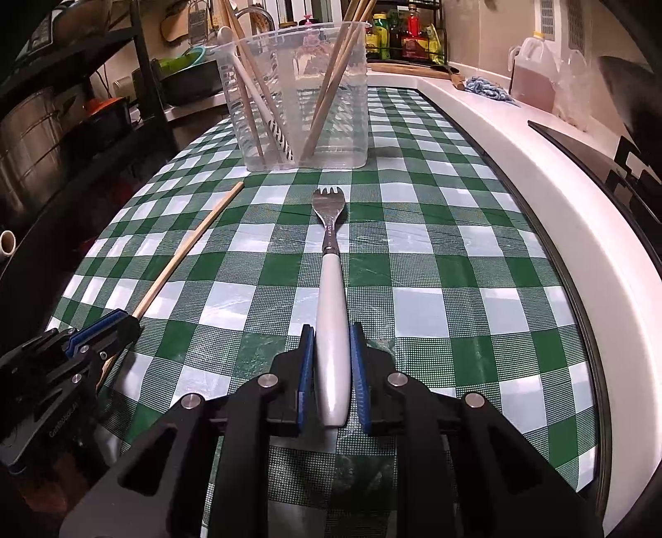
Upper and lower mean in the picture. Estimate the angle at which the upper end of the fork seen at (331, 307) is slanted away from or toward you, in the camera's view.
away from me by 45°
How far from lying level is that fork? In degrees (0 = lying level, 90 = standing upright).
3°
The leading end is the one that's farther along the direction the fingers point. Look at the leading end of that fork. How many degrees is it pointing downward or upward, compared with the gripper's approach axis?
upward by 32°
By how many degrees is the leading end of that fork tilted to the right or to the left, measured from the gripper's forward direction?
to the left by 2°
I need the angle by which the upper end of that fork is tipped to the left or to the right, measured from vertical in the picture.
to the left by 2°
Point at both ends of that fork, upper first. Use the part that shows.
(327, 187) and (335, 426)
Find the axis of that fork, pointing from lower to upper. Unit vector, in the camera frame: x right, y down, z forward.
x=-0.03, y=-0.73, z=0.69
